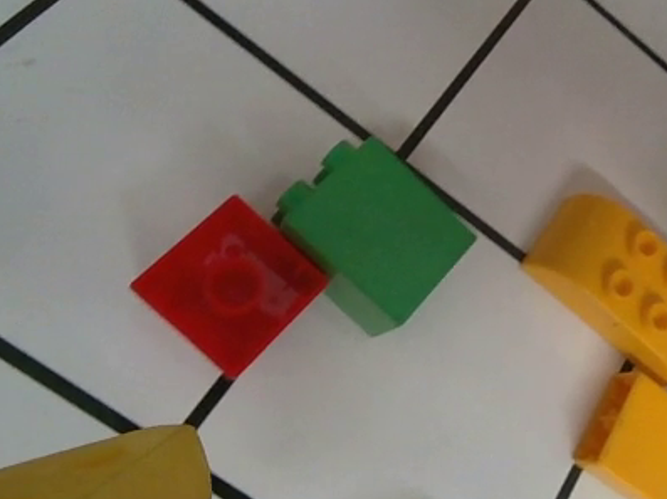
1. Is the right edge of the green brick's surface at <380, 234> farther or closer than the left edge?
Farther
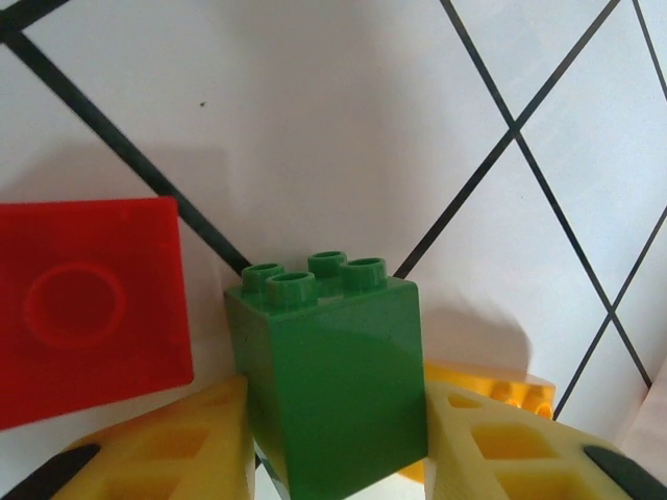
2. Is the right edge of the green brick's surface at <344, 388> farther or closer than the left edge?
Farther
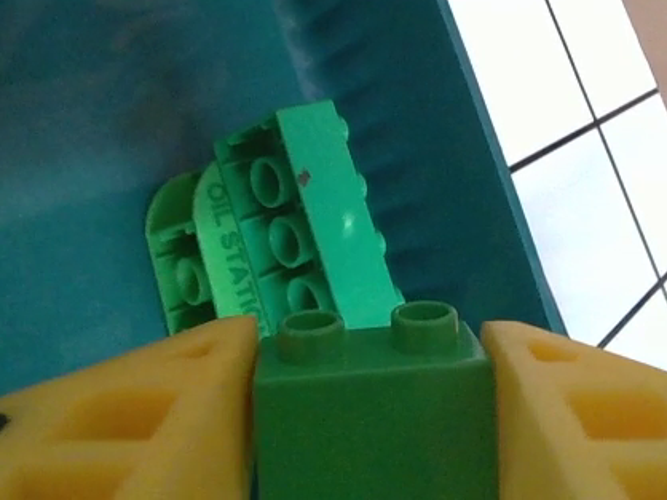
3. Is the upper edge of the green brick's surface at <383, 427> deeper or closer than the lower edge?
Closer
